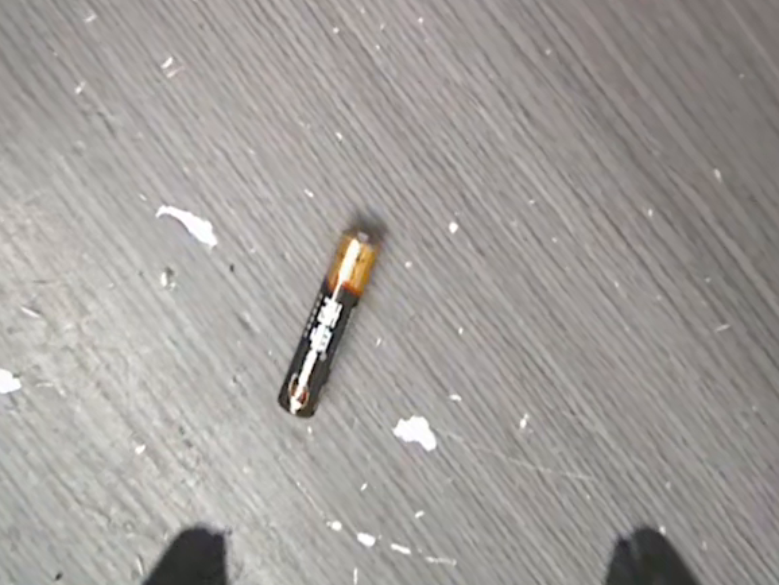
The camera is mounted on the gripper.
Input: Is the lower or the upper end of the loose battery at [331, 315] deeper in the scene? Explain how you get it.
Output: Ends: upper [371, 221]; lower [289, 414]
Axis, lower to upper (right, down, forward): [0.41, -0.88, -0.23]
Result: the lower end
